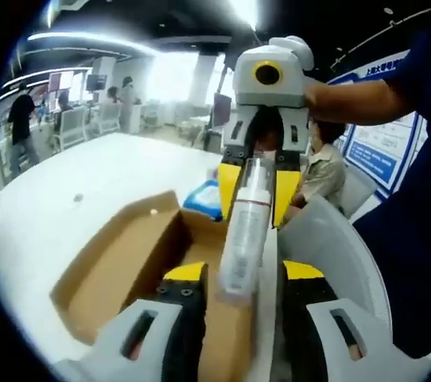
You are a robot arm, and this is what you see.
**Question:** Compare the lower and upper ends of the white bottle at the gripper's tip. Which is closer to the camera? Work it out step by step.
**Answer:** Ends: lower column 232, row 302; upper column 261, row 158
Axis, upper to lower (right, down, forward): x=-0.27, y=0.90, z=-0.35
Result: Lower

